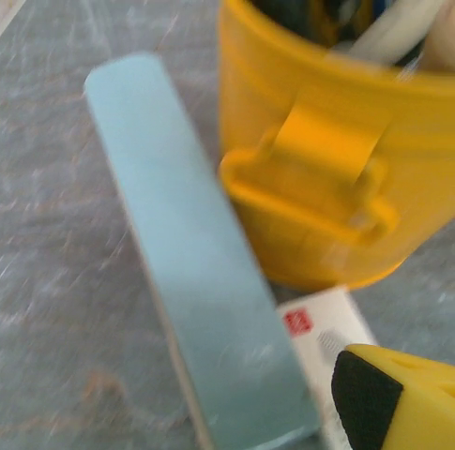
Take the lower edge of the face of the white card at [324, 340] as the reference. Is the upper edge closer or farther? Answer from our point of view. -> farther
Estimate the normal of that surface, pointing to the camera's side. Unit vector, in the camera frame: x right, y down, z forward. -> [0.05, -0.43, -0.90]
